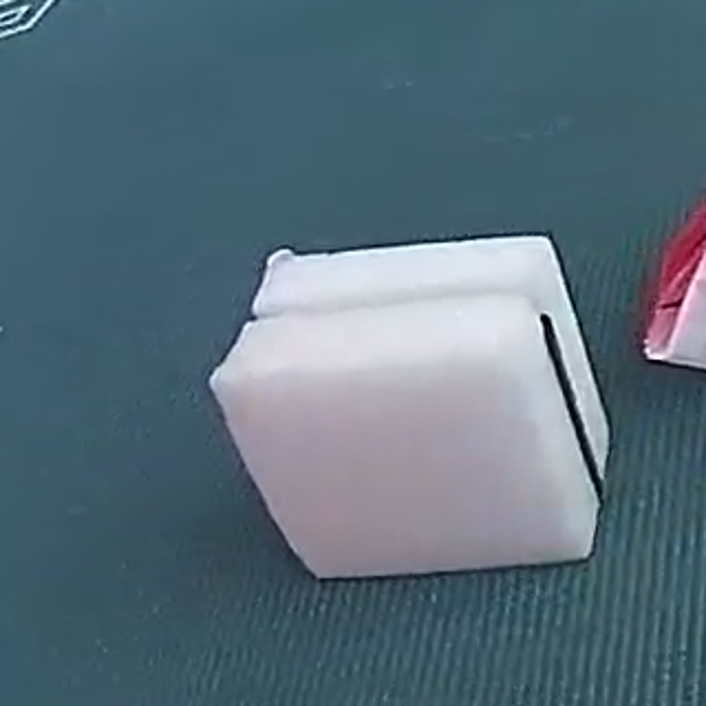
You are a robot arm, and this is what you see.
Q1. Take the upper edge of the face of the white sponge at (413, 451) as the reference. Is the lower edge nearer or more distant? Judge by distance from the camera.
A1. More distant

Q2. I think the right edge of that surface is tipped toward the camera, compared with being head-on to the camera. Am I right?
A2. Yes

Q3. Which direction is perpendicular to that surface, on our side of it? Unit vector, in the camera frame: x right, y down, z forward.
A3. [-0.27, 0.46, -0.85]

